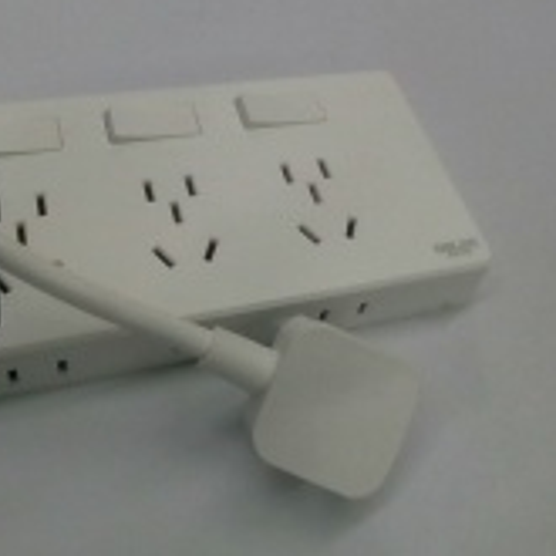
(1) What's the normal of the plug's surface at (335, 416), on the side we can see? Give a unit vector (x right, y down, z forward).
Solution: x=0.17, y=0.11, z=-0.98
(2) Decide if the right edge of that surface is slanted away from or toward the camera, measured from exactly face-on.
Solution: Away
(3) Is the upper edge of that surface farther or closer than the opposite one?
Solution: Closer
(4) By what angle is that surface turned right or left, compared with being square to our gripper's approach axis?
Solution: Right by 7°
